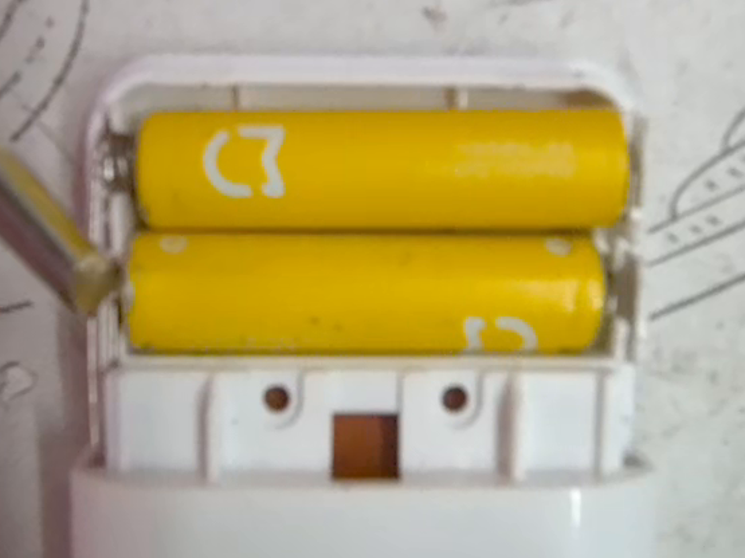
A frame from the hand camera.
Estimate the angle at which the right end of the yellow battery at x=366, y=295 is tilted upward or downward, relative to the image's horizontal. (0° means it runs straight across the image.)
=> 1° up.
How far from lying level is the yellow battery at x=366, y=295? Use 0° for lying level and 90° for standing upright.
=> 0°.
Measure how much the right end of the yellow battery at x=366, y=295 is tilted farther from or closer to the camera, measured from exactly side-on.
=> 3° farther.
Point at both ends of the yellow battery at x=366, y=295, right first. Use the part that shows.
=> x=606, y=290 and x=125, y=300
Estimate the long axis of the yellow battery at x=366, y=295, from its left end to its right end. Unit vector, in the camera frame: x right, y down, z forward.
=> x=1.00, y=-0.02, z=0.05
